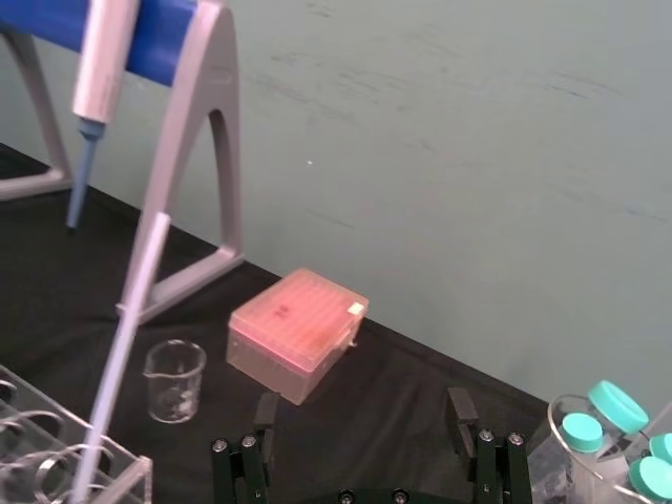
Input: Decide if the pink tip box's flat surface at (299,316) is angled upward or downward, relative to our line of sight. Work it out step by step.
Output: Normal (right, down, forward): (0.26, -0.84, -0.47)
Result: up
